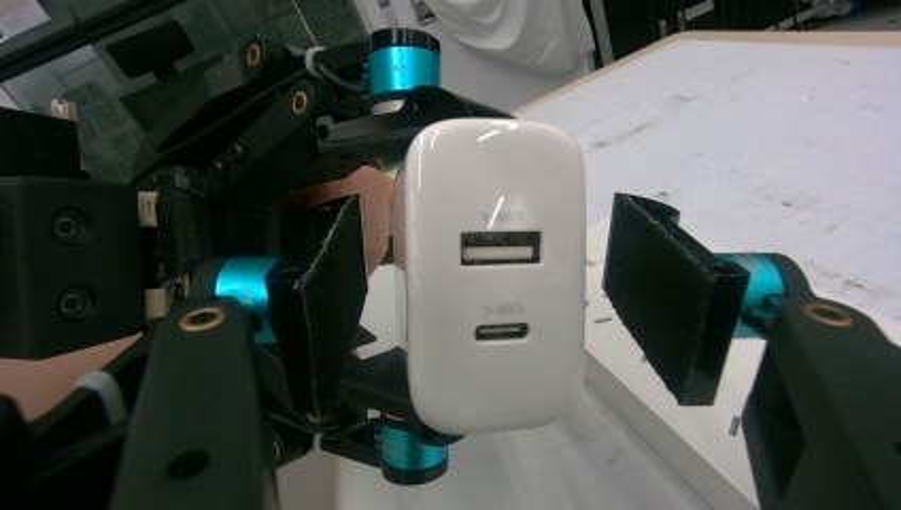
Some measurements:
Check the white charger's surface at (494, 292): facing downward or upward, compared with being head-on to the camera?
downward

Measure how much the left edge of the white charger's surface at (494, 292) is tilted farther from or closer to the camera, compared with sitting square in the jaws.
4 degrees closer to the camera

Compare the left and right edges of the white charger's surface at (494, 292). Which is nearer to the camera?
the left edge

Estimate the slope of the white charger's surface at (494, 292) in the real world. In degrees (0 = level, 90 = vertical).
69 degrees

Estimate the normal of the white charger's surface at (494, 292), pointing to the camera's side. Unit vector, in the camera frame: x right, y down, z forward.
(0.07, 0.12, -0.99)

